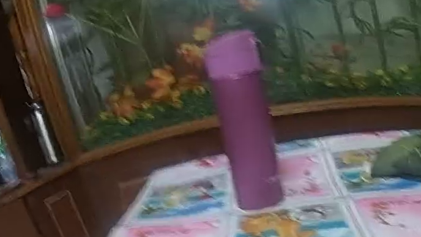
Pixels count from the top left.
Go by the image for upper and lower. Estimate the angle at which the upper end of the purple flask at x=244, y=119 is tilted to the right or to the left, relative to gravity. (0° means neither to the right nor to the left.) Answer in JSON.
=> {"direction": "none", "degrees": 0}
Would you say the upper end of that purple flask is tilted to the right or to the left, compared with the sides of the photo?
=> Left.
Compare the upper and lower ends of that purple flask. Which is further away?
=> Lower.
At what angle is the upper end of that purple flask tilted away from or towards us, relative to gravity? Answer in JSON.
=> {"direction": "towards", "degrees": 2}
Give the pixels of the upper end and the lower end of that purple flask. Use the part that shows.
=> x=225, y=33 and x=261, y=208
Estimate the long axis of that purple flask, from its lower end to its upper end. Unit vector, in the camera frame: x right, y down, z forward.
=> (-0.22, -0.96, -0.17)
